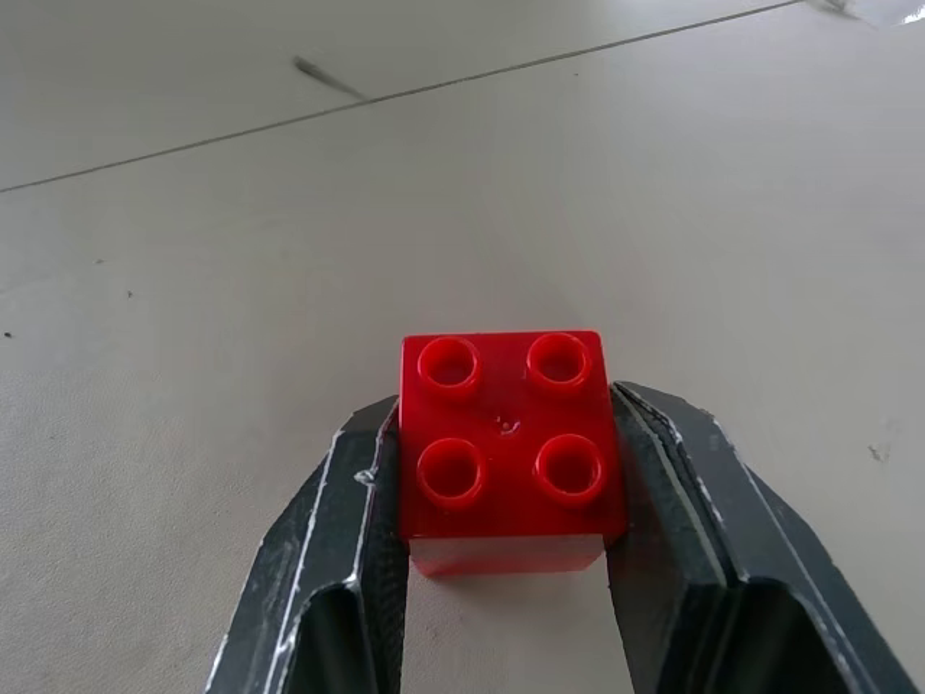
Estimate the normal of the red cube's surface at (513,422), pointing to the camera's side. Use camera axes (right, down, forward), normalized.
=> (-0.04, -0.47, -0.88)
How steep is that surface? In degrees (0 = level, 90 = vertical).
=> 6°.
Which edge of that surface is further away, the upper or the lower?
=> Upper.
